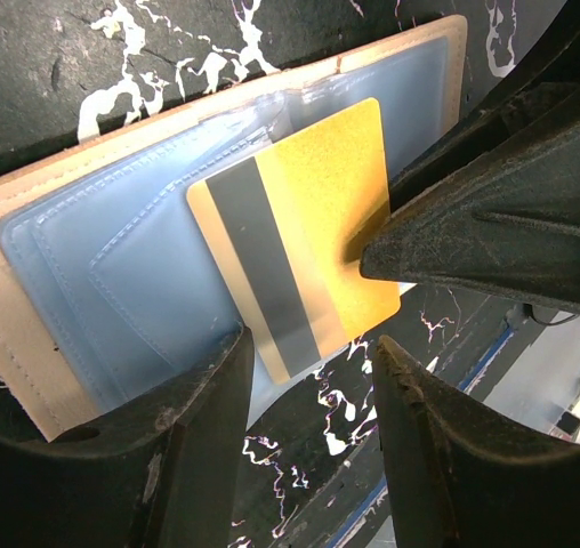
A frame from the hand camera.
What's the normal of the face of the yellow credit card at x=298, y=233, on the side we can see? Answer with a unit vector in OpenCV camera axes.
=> (0.45, 0.49, -0.74)
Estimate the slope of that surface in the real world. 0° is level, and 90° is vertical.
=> 13 deg
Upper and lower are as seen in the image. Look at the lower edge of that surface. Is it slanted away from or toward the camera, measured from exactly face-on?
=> Away from the camera
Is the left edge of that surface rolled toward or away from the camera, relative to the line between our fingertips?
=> Toward the camera
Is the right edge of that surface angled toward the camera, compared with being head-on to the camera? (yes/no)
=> No
